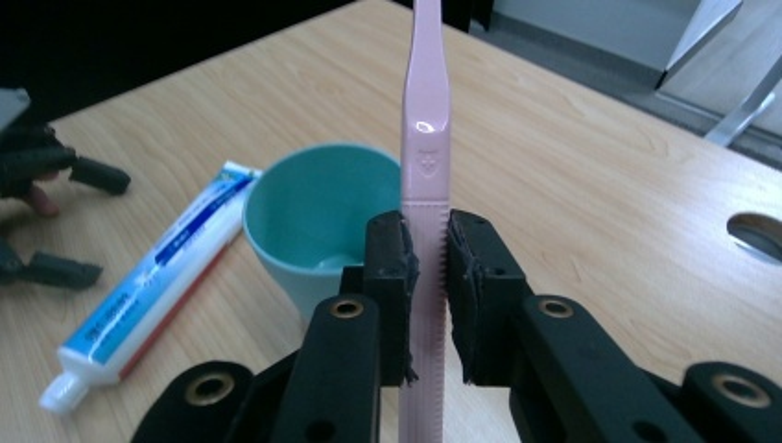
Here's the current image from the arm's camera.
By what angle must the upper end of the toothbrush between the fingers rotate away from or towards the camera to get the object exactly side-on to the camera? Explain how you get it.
Ends: upper (427,0); lower (428,441)
Axis, lower to upper (right, down, forward): x=-0.01, y=-0.99, z=-0.11
Result: Turn it away from the camera by 8°.

